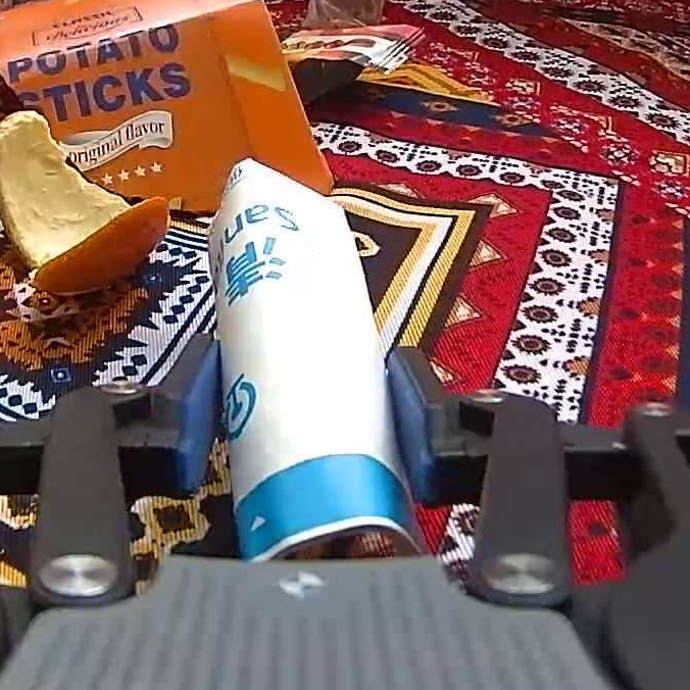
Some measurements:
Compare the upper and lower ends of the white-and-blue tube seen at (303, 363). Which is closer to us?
Lower
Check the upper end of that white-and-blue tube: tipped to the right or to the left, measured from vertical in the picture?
Left
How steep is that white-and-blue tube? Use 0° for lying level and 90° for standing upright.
1 degree
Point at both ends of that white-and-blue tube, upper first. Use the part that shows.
(267, 158) and (341, 566)
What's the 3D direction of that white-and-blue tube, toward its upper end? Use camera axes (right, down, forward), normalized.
(-0.17, -0.70, 0.69)
